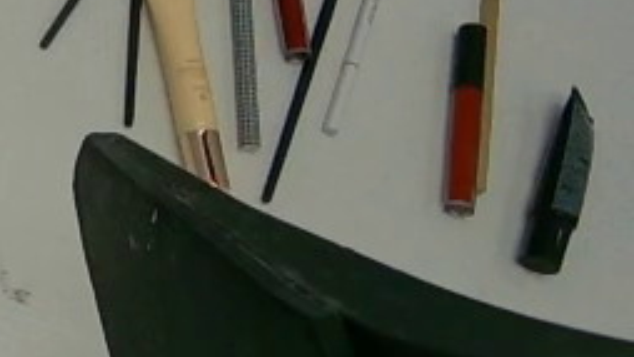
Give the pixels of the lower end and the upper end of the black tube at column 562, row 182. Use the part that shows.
column 538, row 273 and column 587, row 90
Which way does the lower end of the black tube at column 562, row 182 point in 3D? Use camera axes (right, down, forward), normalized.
[-0.31, 0.83, -0.46]
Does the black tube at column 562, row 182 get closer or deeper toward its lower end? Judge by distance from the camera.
closer
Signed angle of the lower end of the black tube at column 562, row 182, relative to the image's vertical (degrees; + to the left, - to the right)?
15
